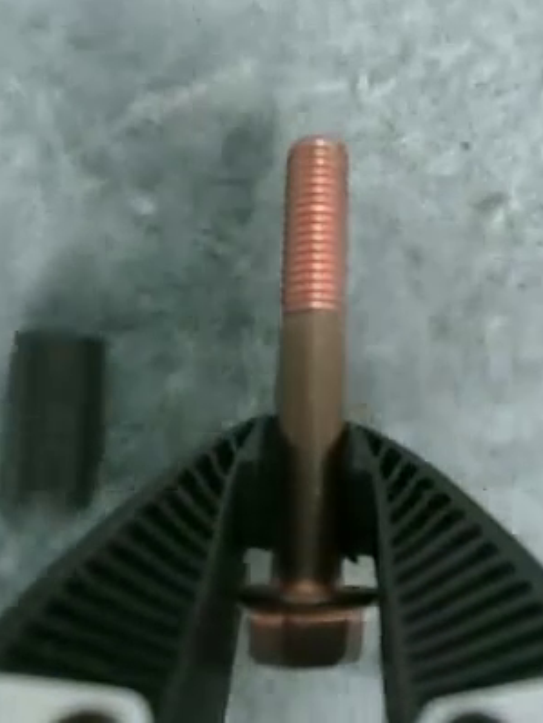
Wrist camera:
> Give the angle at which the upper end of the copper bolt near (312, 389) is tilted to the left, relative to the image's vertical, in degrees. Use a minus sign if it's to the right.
-1
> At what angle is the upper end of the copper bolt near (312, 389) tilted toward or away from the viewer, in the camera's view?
14° away.
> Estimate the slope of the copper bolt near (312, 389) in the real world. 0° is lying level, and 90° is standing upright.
3°.
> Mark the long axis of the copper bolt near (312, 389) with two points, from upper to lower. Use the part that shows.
(318, 137) and (306, 665)
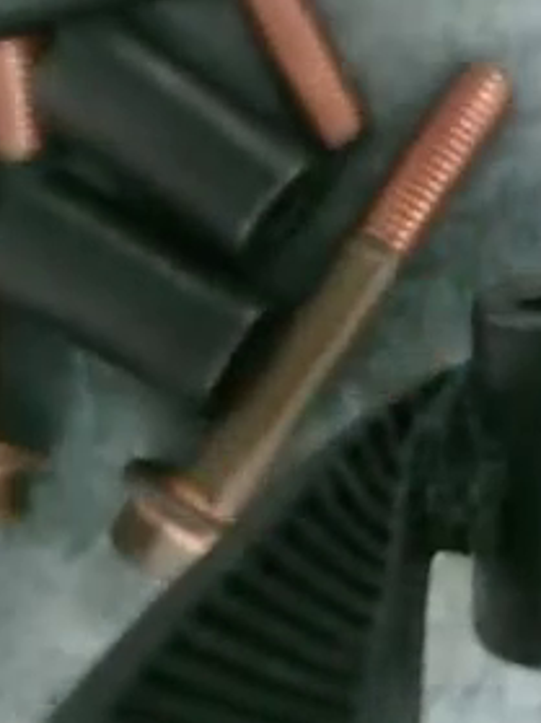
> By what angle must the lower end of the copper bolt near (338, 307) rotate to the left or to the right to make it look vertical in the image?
Turn it 34° right.
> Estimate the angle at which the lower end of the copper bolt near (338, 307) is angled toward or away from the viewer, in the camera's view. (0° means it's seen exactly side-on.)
2° away.
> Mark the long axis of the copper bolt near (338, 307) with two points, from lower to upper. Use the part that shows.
(157, 575) and (498, 68)
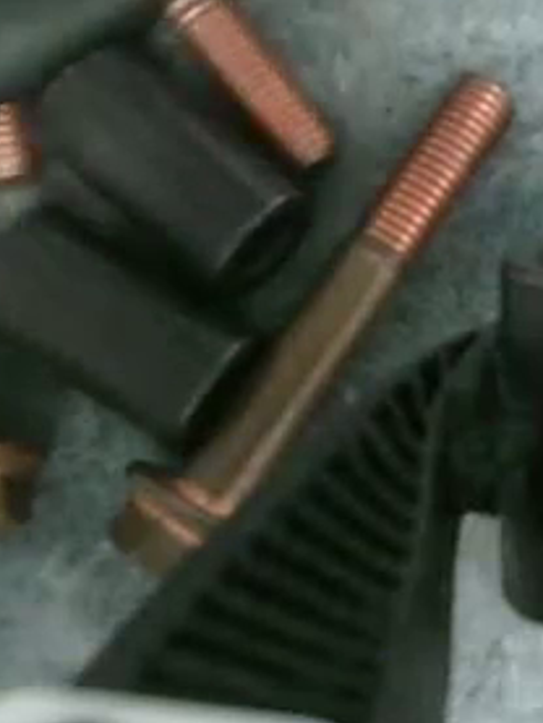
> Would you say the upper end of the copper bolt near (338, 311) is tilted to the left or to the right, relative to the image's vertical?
Right.
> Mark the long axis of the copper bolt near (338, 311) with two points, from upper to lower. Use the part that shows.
(498, 83) and (155, 572)
